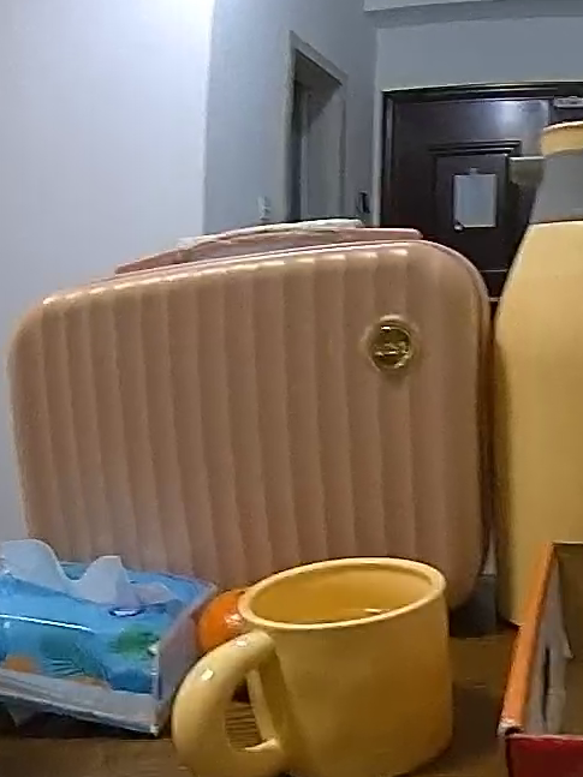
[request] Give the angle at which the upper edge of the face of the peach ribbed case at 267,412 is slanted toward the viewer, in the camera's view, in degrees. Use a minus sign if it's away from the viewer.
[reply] 7
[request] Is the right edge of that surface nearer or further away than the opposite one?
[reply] Nearer.
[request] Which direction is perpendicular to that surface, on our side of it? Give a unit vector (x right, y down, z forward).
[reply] (-0.26, 0.10, -0.96)
